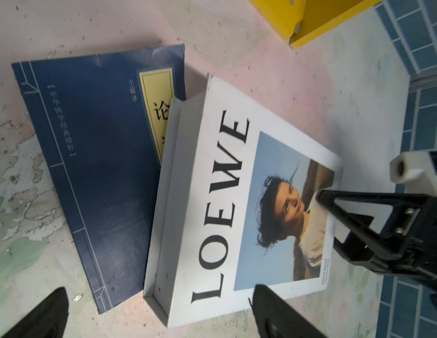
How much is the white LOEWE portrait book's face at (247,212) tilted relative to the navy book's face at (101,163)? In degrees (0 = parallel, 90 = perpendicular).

5°.

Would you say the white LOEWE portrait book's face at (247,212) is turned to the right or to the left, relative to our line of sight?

To the right.

